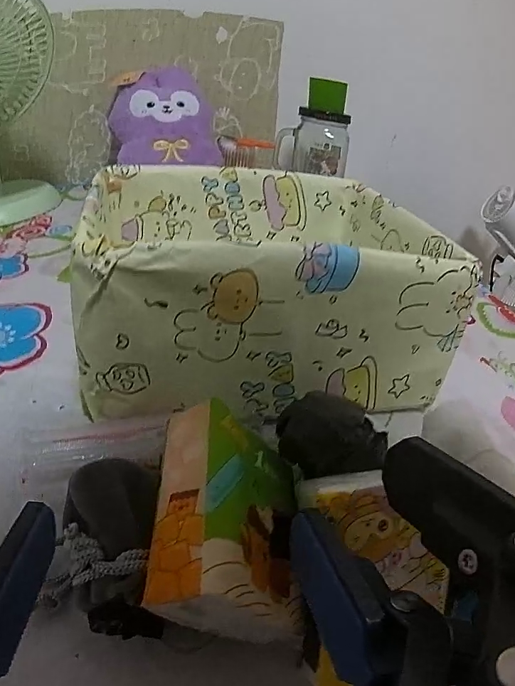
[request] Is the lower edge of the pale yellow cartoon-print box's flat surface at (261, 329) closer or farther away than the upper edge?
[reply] Farther away.
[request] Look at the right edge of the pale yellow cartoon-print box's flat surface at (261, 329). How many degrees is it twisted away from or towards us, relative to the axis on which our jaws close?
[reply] 6 degrees away.
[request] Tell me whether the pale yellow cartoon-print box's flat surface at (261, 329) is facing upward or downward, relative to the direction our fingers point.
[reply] Down.
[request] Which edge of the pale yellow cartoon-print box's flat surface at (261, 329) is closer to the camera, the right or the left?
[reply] Left.
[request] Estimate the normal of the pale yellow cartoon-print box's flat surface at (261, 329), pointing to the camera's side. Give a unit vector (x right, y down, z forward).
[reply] x=0.27, y=0.58, z=-0.77
